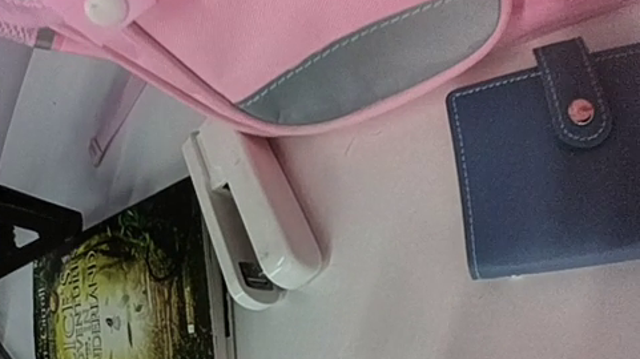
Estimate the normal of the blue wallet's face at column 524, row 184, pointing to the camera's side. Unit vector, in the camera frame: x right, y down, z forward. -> (-0.59, -0.26, -0.77)
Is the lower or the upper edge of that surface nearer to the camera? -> Lower
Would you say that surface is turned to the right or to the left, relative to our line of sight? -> Left
